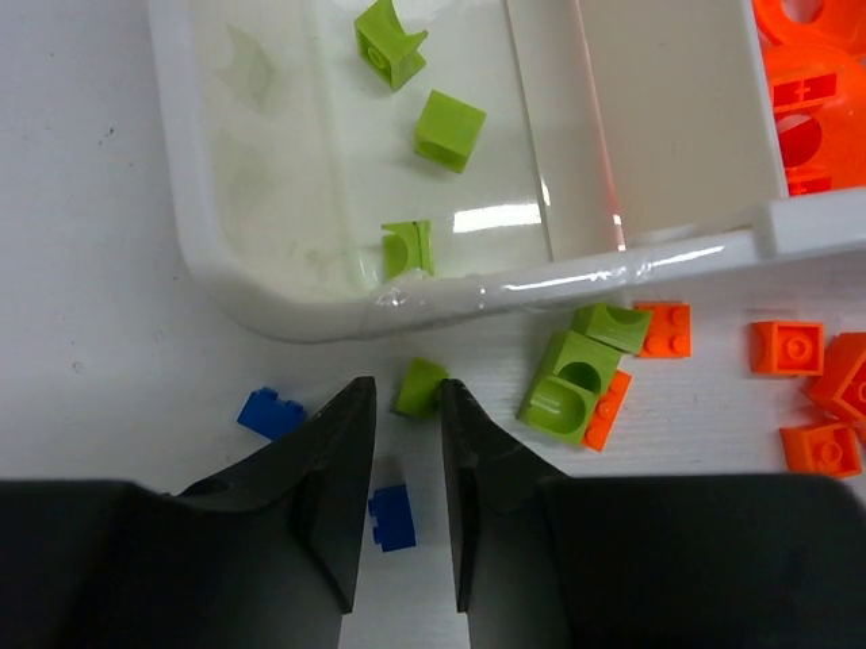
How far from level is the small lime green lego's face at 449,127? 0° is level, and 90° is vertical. 11°
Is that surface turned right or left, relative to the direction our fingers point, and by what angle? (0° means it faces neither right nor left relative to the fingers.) 1° right
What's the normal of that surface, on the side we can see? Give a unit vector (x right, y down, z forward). [0.01, 0.17, -0.99]
